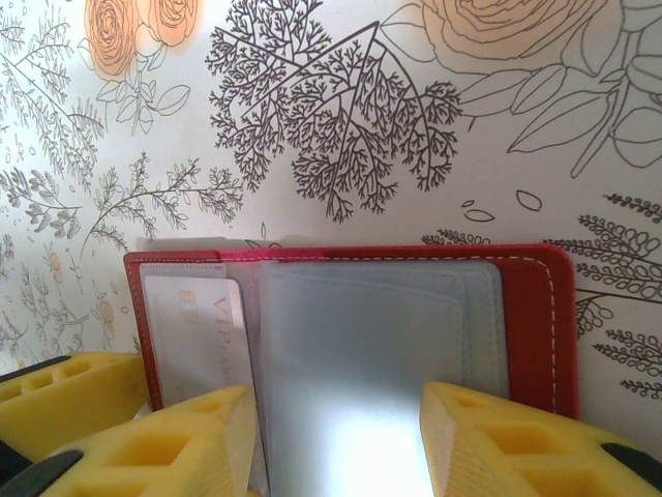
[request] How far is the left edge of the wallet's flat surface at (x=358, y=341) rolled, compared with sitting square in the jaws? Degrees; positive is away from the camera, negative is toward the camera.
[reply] 34
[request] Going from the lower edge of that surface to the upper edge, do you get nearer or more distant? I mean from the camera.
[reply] nearer
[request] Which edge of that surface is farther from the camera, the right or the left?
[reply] left
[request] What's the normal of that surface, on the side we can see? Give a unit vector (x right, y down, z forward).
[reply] x=-0.56, y=0.15, z=-0.82
